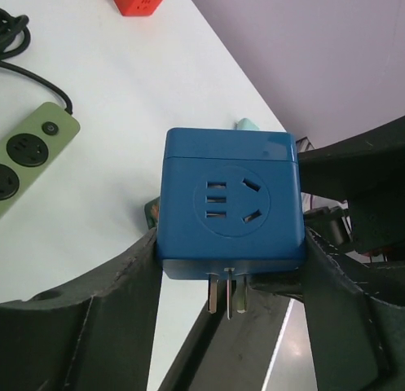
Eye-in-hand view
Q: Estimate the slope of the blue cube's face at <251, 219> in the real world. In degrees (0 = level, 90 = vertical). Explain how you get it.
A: Normal (right, down, forward): (-0.03, -0.39, -0.92)
Up: (0.61, -0.29, -0.74)
Result: 39 degrees
